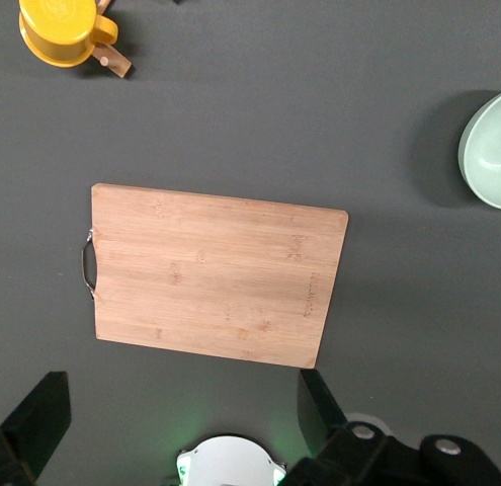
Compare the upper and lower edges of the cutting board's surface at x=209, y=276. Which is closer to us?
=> the upper edge
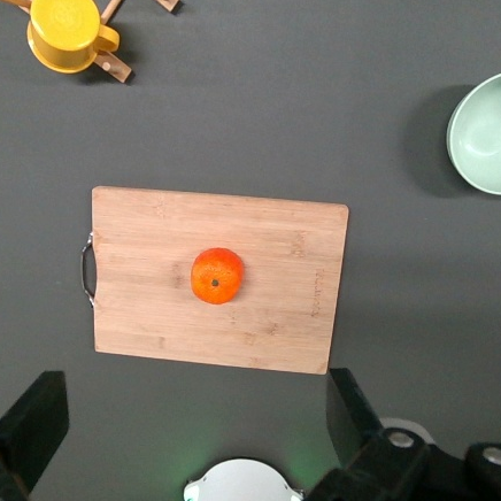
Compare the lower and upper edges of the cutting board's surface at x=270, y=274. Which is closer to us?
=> the upper edge
